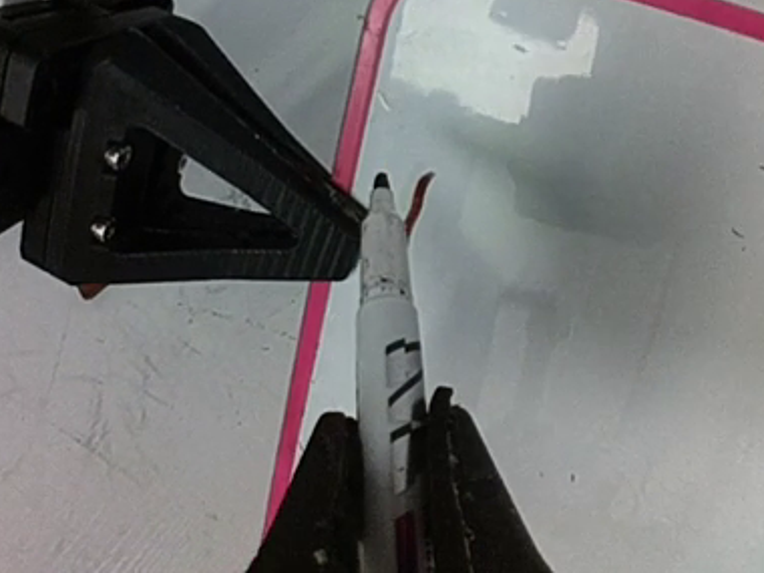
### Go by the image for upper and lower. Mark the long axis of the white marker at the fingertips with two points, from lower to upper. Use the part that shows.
(395, 572) and (384, 173)

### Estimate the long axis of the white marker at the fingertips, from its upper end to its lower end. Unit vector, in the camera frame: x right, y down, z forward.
(0.01, 0.71, -0.70)

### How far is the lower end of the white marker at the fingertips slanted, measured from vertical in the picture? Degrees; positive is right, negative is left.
2

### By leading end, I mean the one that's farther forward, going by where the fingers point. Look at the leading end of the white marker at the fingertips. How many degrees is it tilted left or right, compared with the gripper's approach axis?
Left by 1 degree.

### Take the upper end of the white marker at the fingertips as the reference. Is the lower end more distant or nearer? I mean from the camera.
Nearer.

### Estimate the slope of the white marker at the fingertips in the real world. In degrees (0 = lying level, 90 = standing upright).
22 degrees.

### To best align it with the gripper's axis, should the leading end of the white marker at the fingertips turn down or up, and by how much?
Turn it down by 3 degrees.

